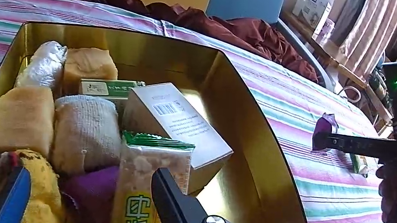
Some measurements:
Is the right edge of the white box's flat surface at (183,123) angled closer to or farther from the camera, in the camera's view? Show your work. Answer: Normal (right, down, forward): [0.41, -0.73, -0.54]
Result: Farther from the camera
